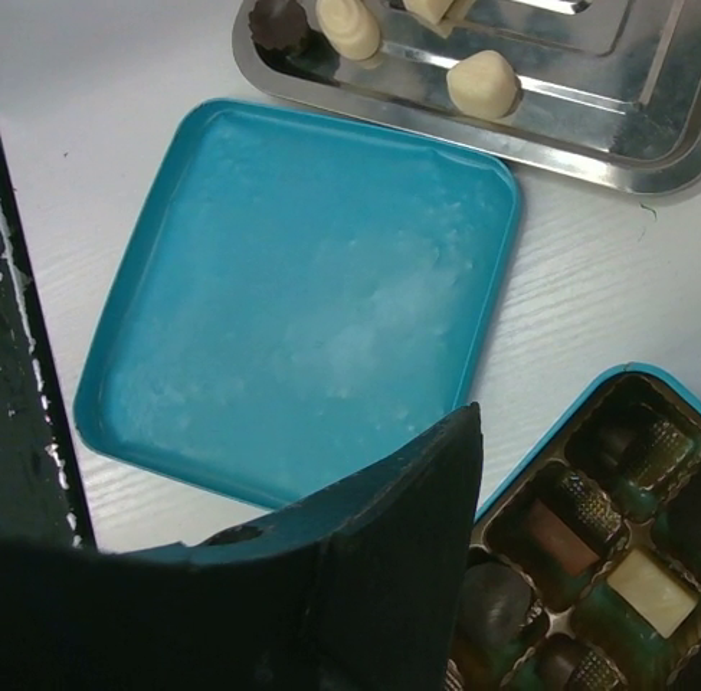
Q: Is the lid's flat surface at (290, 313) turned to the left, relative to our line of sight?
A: Yes.
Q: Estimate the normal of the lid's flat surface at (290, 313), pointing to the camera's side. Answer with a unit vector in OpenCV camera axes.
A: x=-0.47, y=-0.14, z=-0.87
